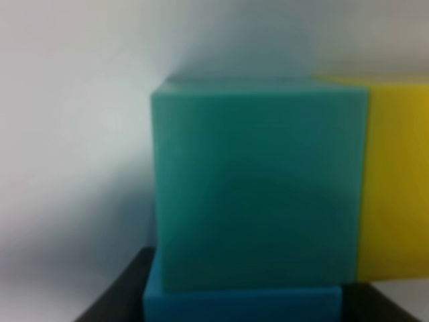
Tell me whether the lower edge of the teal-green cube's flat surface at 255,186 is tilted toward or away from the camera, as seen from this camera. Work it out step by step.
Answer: Normal (right, down, forward): x=0.10, y=0.31, z=-0.95
Result: away
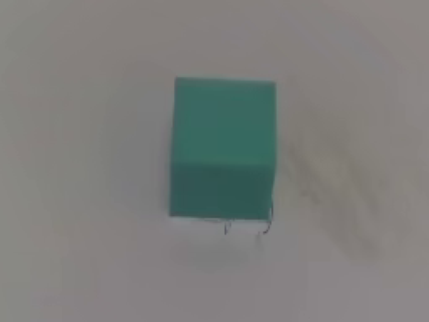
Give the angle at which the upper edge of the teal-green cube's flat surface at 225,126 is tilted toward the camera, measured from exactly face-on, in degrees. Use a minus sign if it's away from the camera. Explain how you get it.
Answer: Normal (right, down, forward): x=0.02, y=-0.48, z=-0.88
Result: -31
